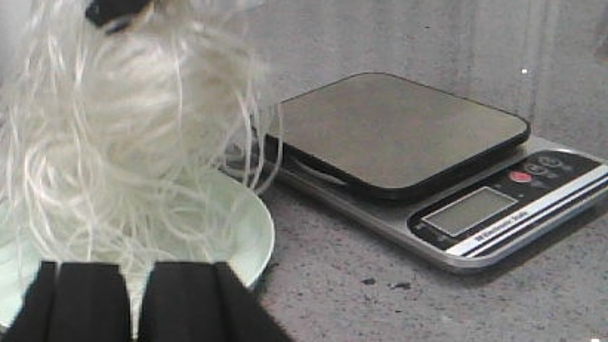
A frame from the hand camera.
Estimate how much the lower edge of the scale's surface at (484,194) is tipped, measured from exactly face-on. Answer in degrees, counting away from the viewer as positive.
-55
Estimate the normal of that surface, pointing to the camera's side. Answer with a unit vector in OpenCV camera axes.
x=0.07, y=-0.82, z=-0.56
